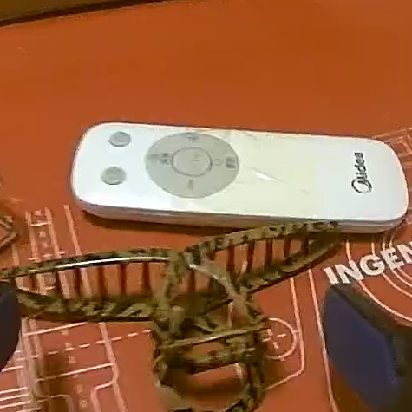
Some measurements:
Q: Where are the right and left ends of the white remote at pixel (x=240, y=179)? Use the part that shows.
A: (x=409, y=187) and (x=70, y=169)
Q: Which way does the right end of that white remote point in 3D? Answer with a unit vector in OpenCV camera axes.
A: x=1.00, y=0.05, z=0.03
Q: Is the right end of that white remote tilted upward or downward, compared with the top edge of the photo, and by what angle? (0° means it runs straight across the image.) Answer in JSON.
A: {"direction": "down", "degrees": 3}
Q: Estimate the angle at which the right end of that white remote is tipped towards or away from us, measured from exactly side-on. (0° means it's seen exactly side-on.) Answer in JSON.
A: {"direction": "away", "degrees": 5}
